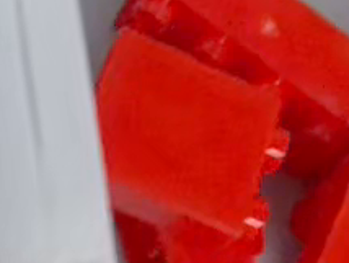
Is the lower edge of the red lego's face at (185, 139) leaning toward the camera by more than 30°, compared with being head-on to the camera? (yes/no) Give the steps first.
Normal (right, down, forward): x=0.29, y=-0.31, z=-0.91
Result: No.

